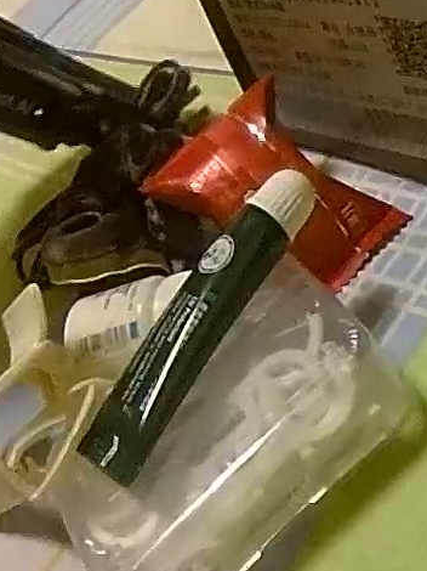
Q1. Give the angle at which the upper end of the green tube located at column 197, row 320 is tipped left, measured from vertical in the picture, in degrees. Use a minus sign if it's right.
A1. -35

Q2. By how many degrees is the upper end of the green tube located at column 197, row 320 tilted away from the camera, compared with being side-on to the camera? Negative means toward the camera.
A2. 7

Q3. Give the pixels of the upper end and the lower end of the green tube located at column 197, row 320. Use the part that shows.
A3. column 305, row 177 and column 101, row 472

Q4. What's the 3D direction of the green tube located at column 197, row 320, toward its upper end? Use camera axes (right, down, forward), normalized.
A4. (0.61, -0.78, 0.15)

